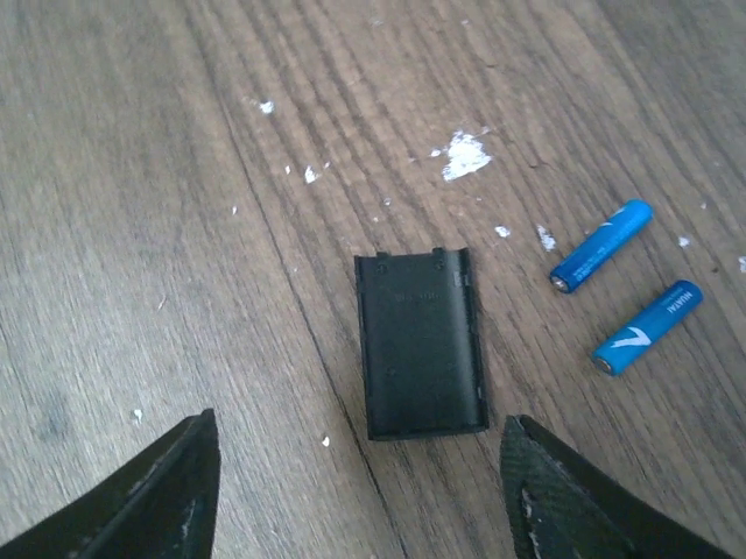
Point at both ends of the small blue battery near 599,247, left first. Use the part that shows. 555,286 and 647,203
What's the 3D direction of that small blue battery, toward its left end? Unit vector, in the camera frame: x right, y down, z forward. (-0.76, 0.63, -0.14)
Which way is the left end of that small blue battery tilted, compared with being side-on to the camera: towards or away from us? Towards.
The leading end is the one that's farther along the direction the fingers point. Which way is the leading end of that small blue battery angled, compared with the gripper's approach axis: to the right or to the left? Right.
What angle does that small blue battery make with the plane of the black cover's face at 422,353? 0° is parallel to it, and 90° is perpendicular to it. 0°.
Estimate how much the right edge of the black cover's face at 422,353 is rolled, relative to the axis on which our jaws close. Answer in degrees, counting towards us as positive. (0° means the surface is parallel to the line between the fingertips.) -2
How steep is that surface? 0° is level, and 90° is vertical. 0°.
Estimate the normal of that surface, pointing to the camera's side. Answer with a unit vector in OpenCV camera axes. (0.03, -0.19, -0.98)
